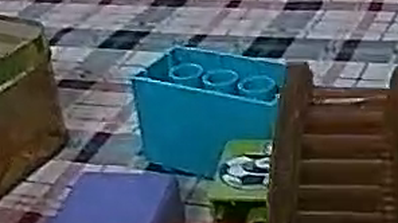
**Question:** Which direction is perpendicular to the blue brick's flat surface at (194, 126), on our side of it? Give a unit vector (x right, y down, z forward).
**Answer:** [-0.54, 0.42, -0.73]

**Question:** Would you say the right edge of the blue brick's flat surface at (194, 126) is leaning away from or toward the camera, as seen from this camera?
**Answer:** toward the camera

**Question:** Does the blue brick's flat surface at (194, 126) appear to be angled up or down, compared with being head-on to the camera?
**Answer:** down

